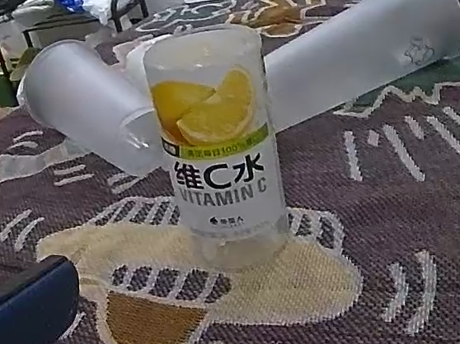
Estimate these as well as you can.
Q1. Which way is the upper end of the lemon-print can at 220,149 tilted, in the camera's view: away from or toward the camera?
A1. toward the camera

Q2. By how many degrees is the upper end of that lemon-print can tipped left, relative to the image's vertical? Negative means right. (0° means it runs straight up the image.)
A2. 11

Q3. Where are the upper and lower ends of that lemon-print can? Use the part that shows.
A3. 199,30 and 244,267

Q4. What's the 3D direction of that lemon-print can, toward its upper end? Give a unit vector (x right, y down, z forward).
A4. x=-0.16, y=-0.86, z=-0.49

